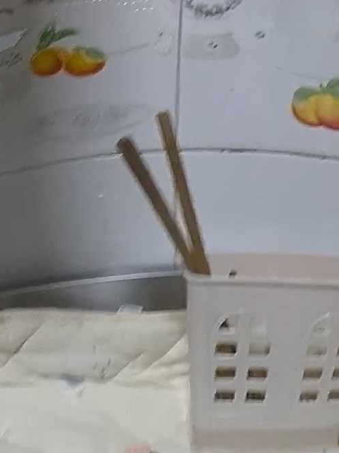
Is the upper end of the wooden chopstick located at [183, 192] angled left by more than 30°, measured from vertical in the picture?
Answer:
no
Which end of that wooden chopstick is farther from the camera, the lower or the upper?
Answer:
the lower end
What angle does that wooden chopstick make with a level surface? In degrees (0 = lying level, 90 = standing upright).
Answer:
75°
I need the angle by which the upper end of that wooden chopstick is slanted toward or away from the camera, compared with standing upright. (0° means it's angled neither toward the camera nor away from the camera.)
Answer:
toward the camera by 7°
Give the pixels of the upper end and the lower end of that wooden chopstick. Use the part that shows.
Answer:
[162, 111] and [204, 275]
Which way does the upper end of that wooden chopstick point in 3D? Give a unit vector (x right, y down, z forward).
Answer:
[-0.27, -0.92, -0.30]
